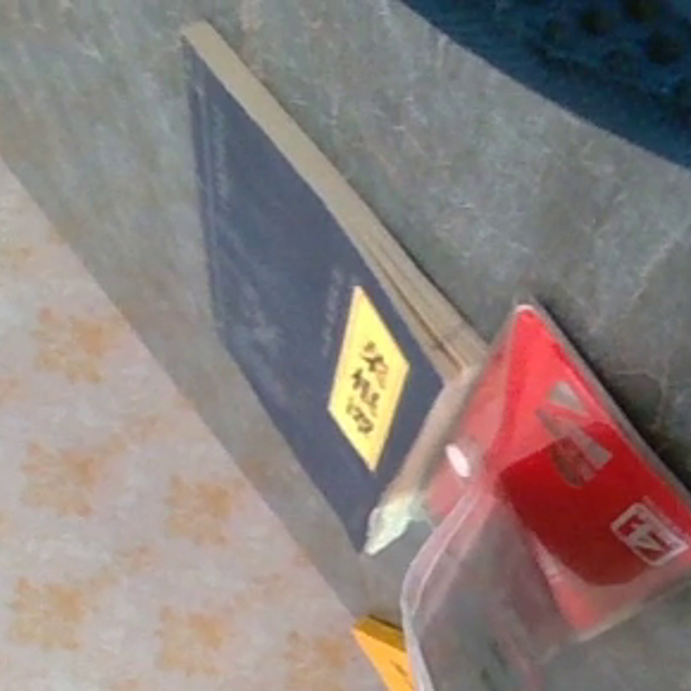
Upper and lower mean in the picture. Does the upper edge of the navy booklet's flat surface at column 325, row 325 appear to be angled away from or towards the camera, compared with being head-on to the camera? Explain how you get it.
Normal (right, down, forward): (-0.82, 0.45, -0.34)
Result: towards the camera
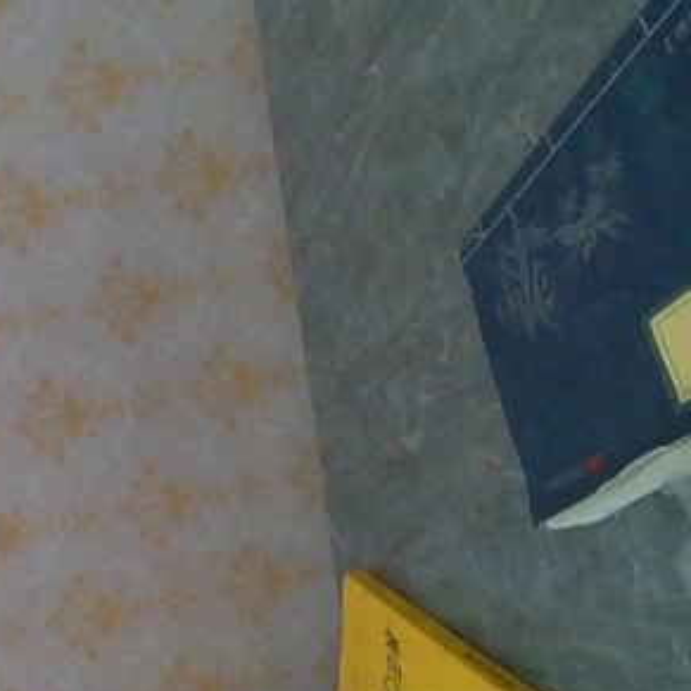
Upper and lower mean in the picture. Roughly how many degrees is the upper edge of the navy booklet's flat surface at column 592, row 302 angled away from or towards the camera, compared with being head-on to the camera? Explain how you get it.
Normal (right, down, forward): (-0.91, 0.04, -0.42)
Result: towards the camera by 1 degree
